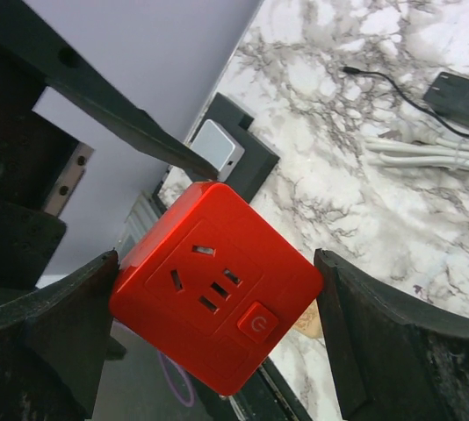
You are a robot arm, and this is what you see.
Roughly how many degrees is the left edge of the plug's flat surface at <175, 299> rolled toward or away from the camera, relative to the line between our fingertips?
11 degrees toward
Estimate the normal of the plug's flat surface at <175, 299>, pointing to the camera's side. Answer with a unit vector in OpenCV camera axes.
(0.17, 0.07, -0.98)
